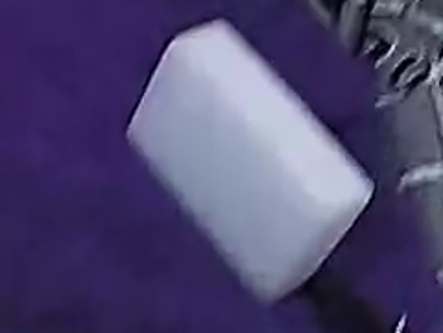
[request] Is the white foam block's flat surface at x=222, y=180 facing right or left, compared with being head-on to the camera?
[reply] left
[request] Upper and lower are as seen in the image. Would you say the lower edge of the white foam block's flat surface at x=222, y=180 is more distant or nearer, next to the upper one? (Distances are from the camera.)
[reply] more distant
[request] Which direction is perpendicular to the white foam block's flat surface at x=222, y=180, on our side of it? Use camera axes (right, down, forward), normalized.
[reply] [-0.62, 0.28, -0.73]
